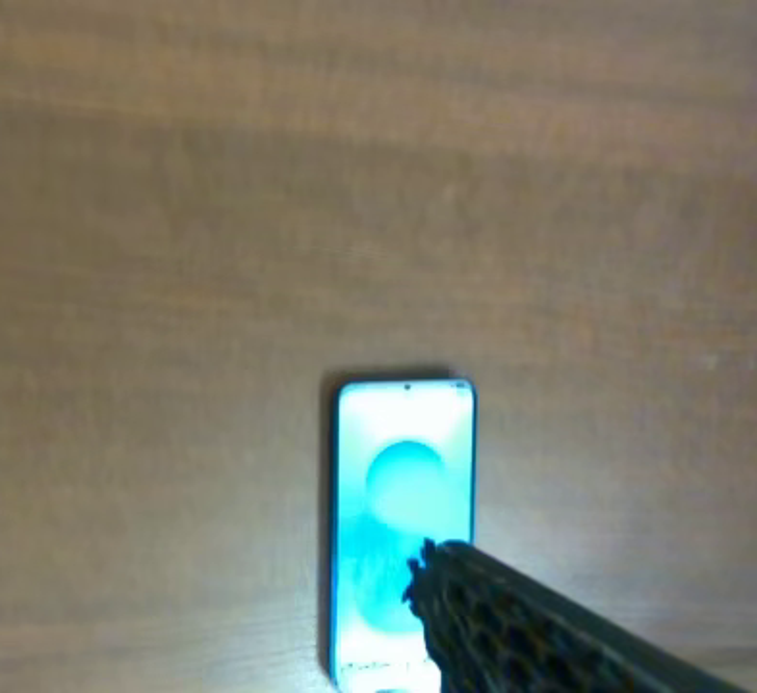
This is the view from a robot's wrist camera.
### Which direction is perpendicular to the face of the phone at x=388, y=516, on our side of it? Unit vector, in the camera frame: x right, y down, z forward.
[0.46, 0.06, -0.89]

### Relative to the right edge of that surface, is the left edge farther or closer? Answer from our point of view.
Closer.

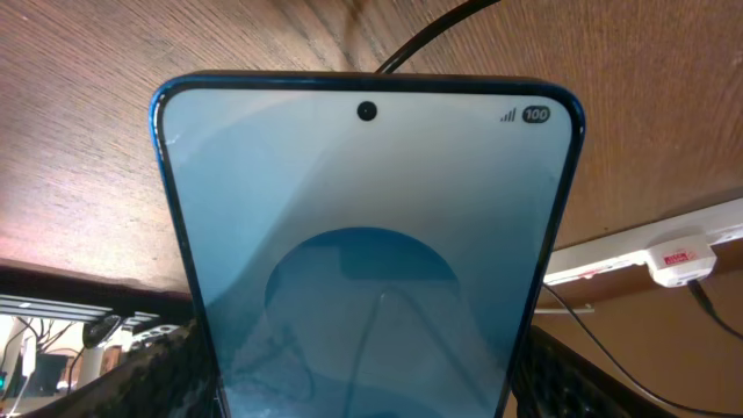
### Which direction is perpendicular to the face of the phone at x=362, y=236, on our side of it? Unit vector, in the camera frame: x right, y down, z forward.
[-0.01, 0.39, -0.92]

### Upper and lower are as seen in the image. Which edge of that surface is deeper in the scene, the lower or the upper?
The lower edge.

